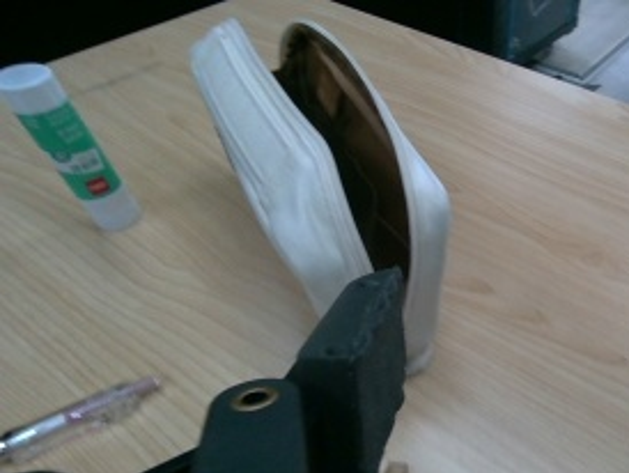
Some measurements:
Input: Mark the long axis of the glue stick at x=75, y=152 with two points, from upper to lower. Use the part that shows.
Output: x=15, y=64 and x=125, y=226
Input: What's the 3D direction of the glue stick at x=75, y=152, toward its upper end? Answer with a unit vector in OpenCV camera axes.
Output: x=-0.19, y=-0.72, z=-0.66
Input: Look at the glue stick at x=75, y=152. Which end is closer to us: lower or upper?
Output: upper
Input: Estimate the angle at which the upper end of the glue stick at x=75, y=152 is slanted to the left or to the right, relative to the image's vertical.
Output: left by 34°
